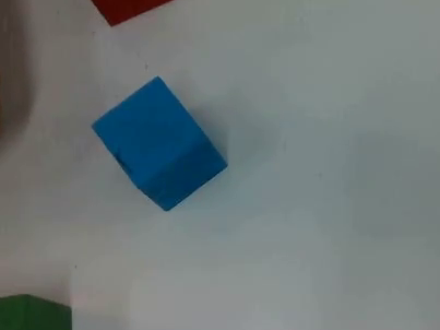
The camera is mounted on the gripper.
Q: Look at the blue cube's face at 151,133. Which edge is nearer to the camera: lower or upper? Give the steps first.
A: Normal (right, down, forward): (-0.25, -0.33, -0.91)
Result: lower
